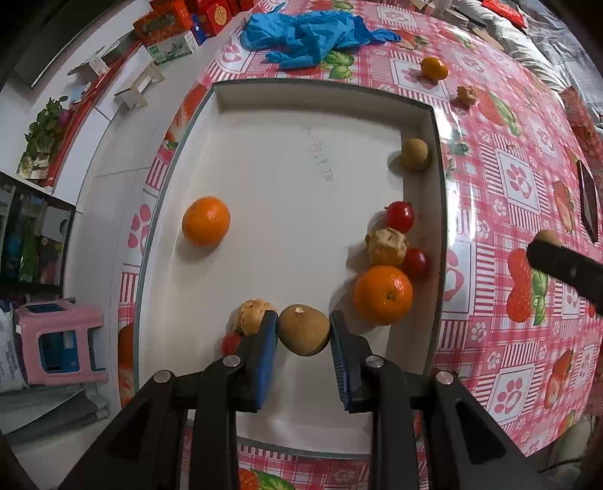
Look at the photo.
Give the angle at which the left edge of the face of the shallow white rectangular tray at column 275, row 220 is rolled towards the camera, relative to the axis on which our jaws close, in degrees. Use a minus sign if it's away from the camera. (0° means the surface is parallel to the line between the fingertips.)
-3
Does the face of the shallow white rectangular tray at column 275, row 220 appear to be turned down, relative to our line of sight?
No
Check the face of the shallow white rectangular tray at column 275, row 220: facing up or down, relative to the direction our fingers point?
Up
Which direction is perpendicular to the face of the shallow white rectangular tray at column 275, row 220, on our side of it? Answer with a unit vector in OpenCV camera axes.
(-0.06, -0.20, -0.98)
